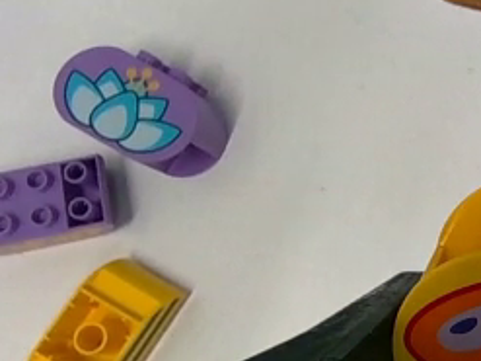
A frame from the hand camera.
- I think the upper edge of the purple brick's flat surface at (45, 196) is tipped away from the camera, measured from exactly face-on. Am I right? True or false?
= true
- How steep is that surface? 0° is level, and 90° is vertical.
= 2 degrees
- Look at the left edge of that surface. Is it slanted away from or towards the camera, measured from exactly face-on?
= away
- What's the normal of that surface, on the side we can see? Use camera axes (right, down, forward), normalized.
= [-0.33, -0.22, -0.92]
